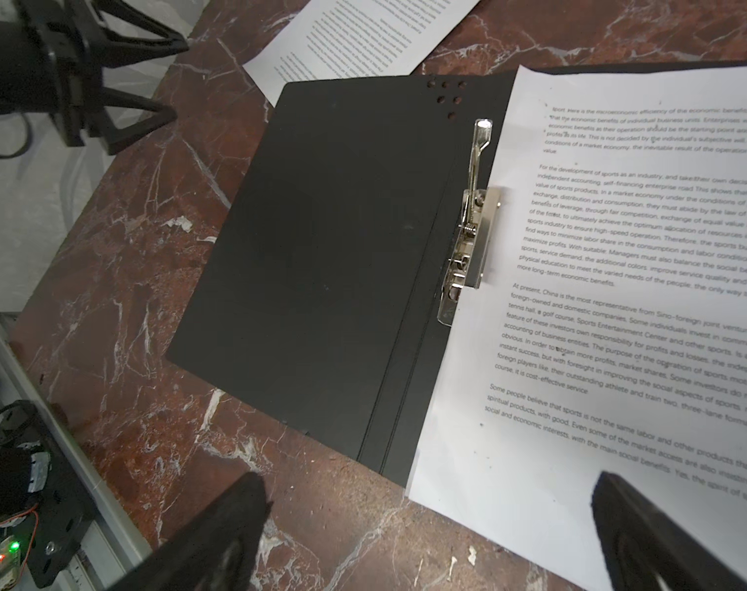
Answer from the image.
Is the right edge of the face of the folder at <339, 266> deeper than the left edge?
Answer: no
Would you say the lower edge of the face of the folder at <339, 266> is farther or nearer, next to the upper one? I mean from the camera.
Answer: nearer
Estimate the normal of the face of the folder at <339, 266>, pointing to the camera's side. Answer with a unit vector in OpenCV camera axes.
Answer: x=-0.47, y=-0.29, z=-0.83
